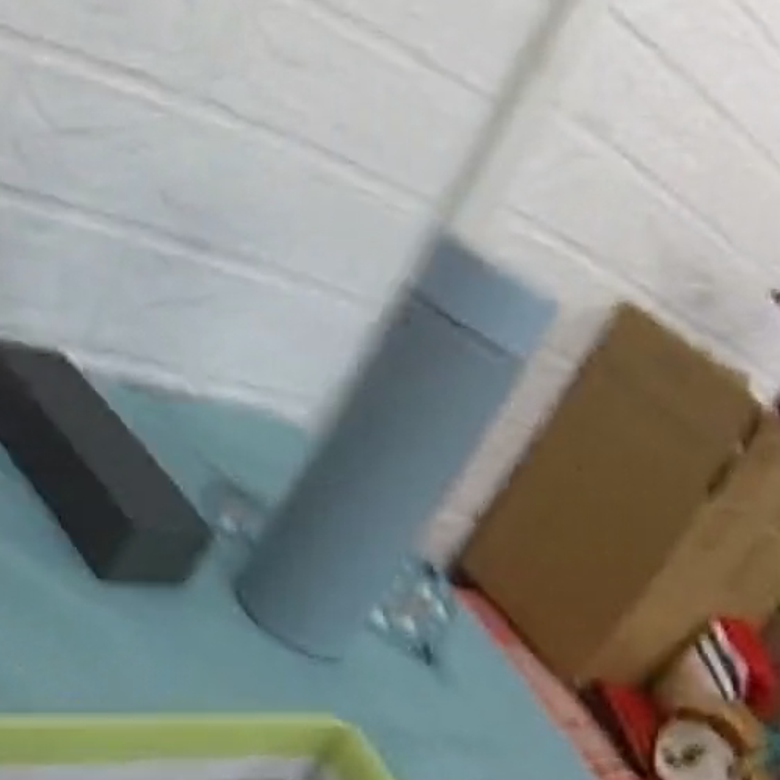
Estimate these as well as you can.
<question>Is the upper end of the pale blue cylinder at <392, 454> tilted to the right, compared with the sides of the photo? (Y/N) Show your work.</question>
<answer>Ends: upper <495, 264>; lower <281, 641>
Result: Y</answer>
